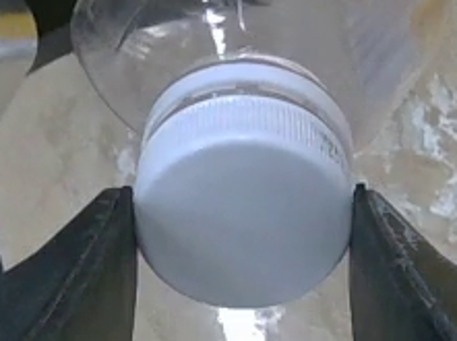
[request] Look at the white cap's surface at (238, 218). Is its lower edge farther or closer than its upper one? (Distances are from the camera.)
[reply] Farther
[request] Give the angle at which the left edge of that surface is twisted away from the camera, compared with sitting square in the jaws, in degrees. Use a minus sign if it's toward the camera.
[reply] -2
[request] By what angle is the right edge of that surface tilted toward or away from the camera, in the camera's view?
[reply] Away from the camera by 1°
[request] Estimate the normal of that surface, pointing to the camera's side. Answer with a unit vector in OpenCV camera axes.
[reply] (0.01, 0.47, -0.88)
